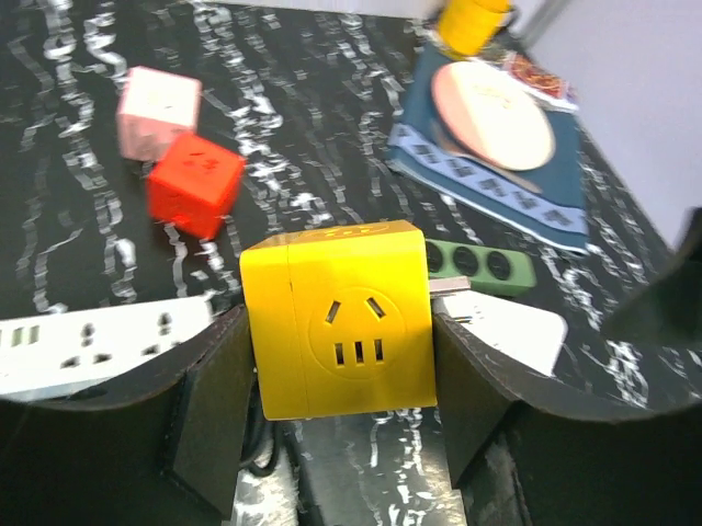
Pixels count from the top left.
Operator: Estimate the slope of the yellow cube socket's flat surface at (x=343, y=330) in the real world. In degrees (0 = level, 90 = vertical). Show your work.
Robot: Normal (right, down, forward): (0.00, 0.15, -0.99)
Up: (0.35, -0.45, -0.82)
Result: 42°.
